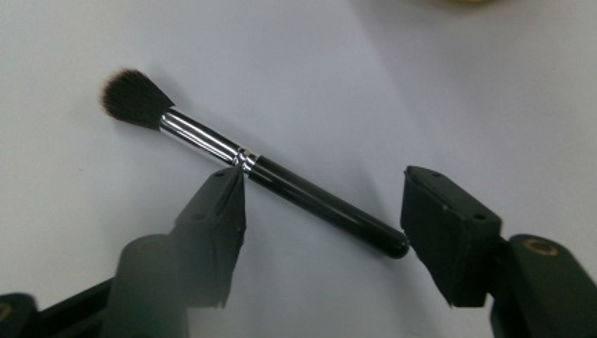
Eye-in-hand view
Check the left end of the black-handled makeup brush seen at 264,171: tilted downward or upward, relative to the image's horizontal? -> upward
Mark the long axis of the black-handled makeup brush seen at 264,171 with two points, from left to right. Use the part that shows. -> 105,85 and 408,249
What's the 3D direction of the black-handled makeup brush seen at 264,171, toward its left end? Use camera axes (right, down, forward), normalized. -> [-0.88, -0.47, 0.06]
